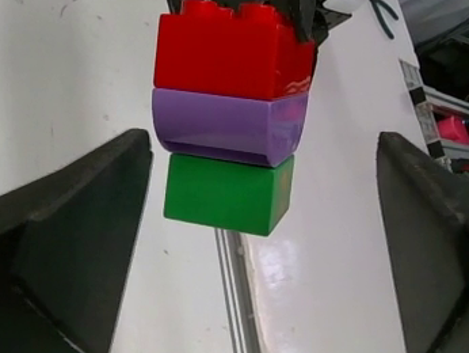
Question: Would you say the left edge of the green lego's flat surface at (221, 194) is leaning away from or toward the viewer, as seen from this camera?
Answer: Away from the viewer

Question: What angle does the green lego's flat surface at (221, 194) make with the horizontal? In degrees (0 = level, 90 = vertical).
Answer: 67 degrees

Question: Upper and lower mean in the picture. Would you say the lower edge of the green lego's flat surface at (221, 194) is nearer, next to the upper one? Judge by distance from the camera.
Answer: No

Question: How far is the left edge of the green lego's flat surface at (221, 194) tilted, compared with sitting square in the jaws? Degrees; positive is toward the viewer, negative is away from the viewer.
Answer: -11

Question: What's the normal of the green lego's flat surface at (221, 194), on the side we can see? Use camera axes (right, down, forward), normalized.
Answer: x=-0.28, y=0.19, z=-0.94

